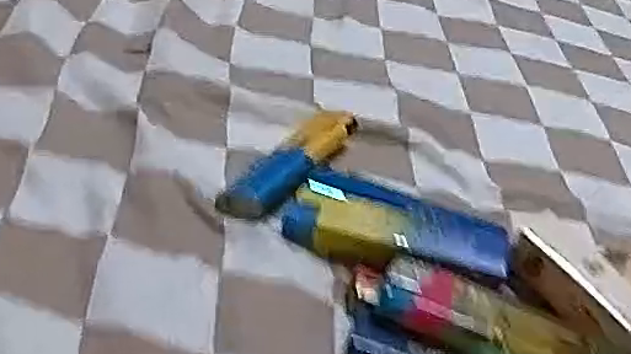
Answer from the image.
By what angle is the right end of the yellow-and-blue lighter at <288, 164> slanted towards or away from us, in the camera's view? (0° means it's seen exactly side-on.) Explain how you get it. Ends: right <350, 110>; left <227, 219>
Axis, left to right (right, down, forward): [0.47, -0.46, 0.75]
Result: 49° away.
